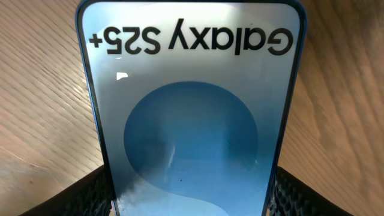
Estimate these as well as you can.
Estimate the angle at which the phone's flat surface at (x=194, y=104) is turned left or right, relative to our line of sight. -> Right by 1 degree.
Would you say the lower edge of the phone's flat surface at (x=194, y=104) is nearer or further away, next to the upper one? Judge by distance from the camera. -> Further away.
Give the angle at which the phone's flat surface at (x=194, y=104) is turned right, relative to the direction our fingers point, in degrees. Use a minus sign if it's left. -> 1
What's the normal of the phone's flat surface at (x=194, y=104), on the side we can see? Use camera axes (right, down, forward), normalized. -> (0.01, 0.37, -0.93)
